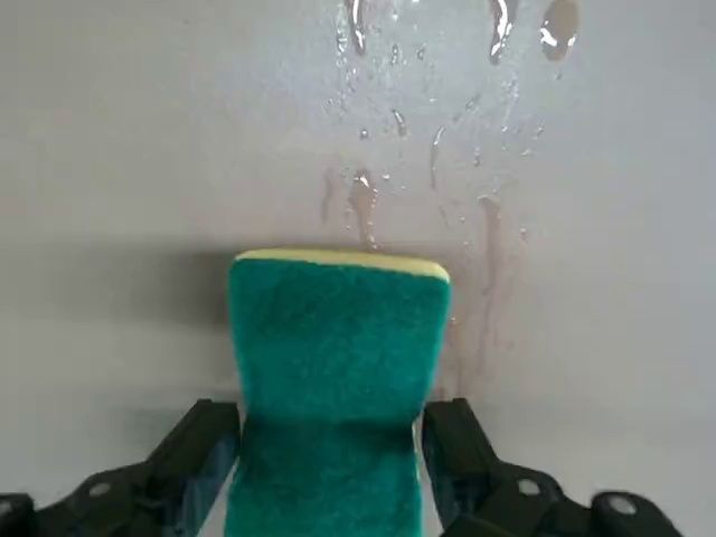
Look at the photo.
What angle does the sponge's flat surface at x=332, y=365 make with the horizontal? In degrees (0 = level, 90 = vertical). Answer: 1°.
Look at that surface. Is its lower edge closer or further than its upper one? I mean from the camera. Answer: Further.
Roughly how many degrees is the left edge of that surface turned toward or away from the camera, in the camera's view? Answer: 3° away from the camera.
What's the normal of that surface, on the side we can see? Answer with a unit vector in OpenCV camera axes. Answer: (0.00, 0.21, -0.98)
